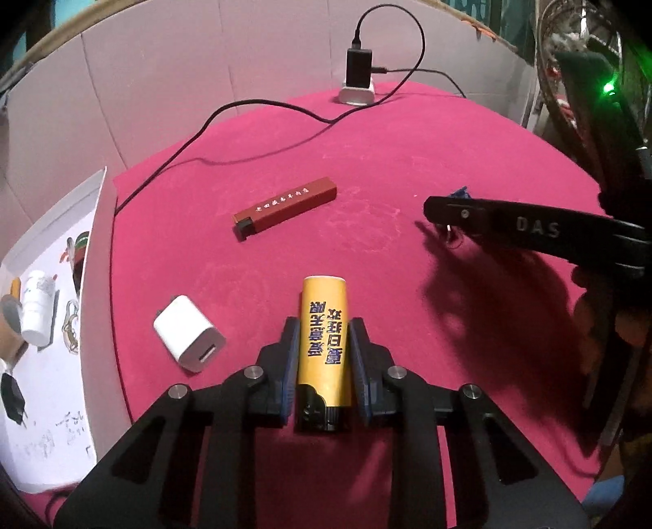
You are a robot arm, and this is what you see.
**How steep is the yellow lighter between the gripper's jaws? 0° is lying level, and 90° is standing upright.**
5°

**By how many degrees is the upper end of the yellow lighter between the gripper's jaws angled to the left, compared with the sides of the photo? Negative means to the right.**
1

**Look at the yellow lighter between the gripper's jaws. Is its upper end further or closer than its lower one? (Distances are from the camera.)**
Further

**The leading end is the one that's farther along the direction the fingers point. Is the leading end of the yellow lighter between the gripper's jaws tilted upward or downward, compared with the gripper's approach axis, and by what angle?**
Up by 44°

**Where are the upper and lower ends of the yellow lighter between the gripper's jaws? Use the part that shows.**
(322, 275) and (325, 431)

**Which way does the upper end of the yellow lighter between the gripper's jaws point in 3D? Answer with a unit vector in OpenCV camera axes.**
(-0.02, -0.86, 0.52)

